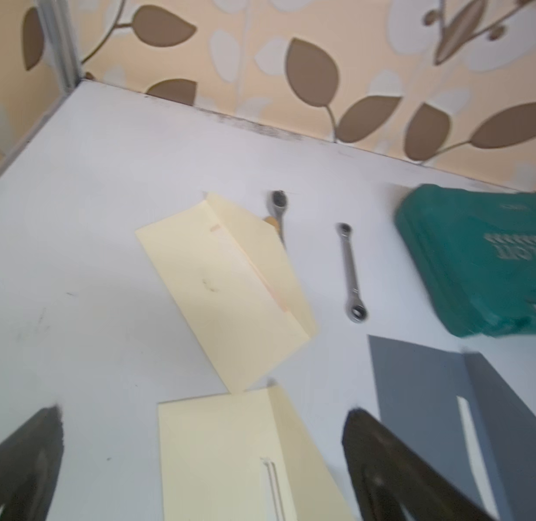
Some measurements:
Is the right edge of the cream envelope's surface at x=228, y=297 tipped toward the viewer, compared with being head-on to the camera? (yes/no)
No.
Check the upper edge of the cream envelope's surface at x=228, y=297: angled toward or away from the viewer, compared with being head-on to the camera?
Away.
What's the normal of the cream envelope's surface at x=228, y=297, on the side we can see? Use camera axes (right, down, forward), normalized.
(0.26, -0.53, -0.81)
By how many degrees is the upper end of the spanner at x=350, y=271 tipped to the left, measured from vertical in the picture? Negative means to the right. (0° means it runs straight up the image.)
8
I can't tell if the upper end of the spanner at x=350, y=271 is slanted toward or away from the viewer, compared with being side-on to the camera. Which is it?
Away.
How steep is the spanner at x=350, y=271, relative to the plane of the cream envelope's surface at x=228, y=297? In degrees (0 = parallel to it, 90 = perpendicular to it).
0°.
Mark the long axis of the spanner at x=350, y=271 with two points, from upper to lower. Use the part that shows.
x=343, y=222 and x=358, y=322
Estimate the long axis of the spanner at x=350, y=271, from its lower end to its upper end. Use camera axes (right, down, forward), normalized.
(0.03, -0.83, 0.56)
